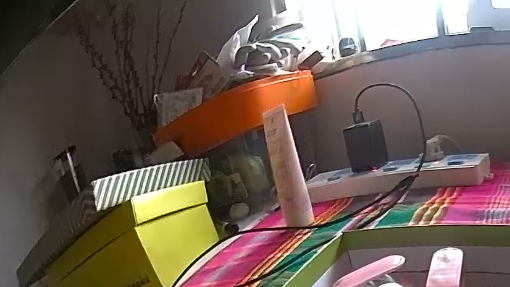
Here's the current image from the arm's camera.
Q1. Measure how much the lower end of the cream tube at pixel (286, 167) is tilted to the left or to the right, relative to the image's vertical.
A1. to the right by 14 degrees

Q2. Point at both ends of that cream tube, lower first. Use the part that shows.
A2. (302, 228) and (272, 107)

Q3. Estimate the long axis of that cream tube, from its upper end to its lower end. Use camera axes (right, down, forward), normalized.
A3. x=0.30, y=0.95, z=-0.04

